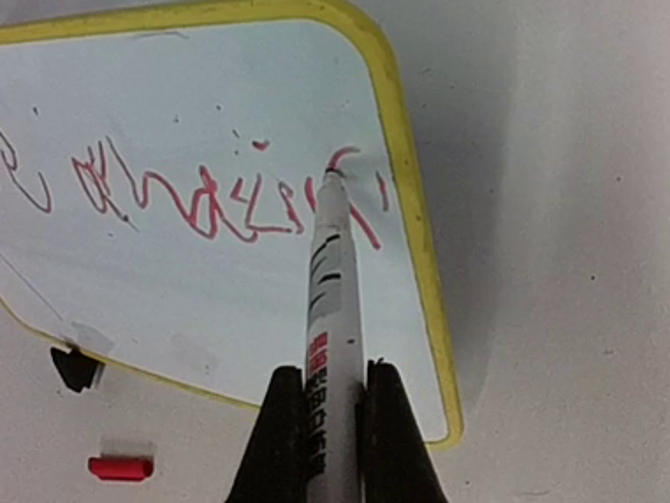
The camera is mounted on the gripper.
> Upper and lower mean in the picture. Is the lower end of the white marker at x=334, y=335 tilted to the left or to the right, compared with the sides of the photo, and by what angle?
0 degrees
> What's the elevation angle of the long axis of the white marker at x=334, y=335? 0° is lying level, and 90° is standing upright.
38 degrees
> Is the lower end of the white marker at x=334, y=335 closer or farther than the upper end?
closer
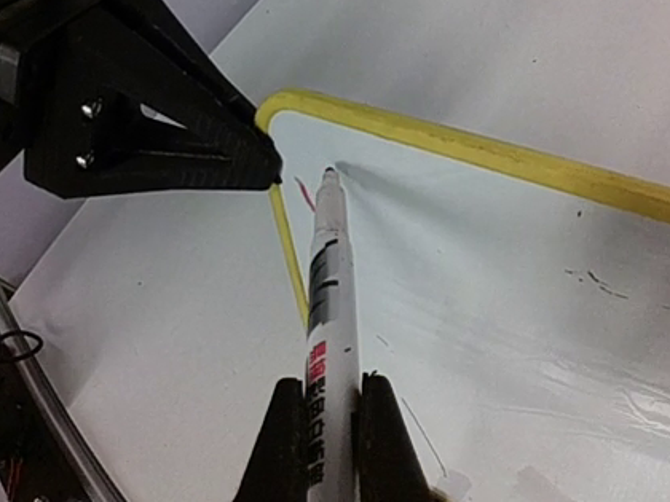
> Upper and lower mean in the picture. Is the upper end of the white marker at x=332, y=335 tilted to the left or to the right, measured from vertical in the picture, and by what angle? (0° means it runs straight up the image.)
0 degrees
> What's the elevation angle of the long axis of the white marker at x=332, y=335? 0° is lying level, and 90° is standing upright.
20 degrees
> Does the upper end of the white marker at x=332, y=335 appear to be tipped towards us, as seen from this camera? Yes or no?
no
